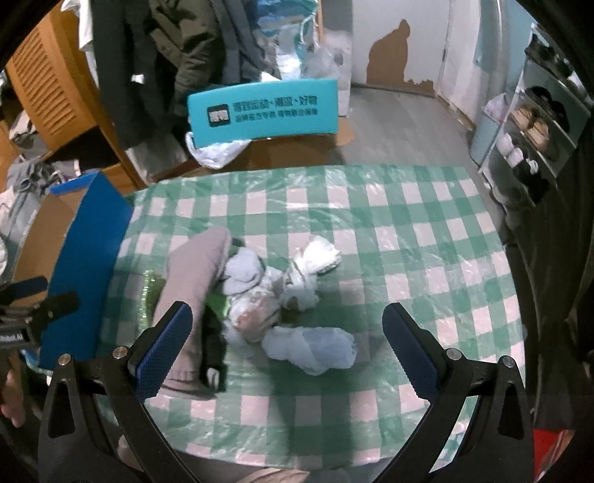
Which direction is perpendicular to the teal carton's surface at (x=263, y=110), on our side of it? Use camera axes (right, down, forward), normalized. x=0.08, y=0.65, z=-0.76
